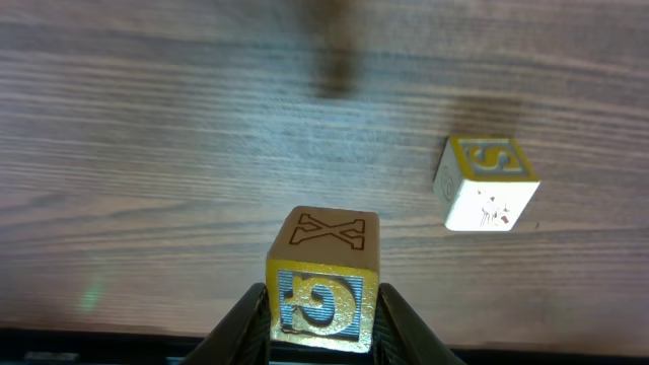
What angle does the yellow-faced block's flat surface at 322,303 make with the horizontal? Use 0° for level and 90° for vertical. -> 25°.
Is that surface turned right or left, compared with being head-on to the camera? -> Left.
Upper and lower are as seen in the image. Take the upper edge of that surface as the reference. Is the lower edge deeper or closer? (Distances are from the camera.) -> Deeper.
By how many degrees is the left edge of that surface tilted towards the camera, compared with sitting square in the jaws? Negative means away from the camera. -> -6
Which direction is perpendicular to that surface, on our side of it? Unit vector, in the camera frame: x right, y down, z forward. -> [-0.11, 0.34, -0.93]
